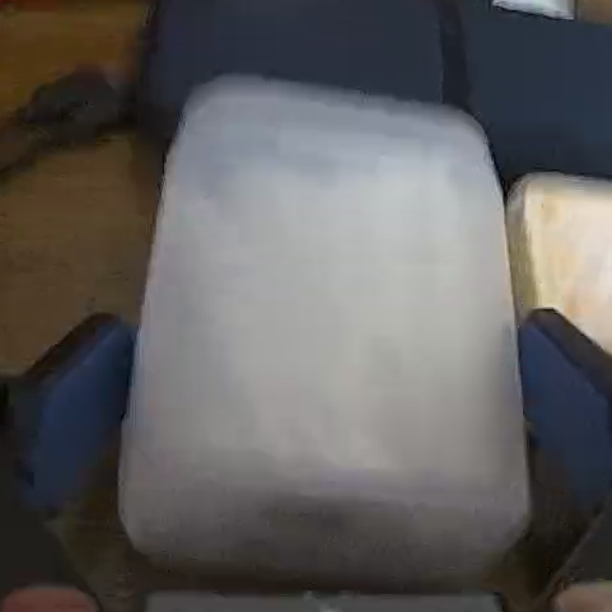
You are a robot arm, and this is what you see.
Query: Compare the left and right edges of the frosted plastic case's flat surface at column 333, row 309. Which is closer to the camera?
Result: Left.
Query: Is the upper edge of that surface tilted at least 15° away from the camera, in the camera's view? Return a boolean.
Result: True
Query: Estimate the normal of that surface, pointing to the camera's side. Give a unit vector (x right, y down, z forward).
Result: x=0.14, y=-0.59, z=-0.80
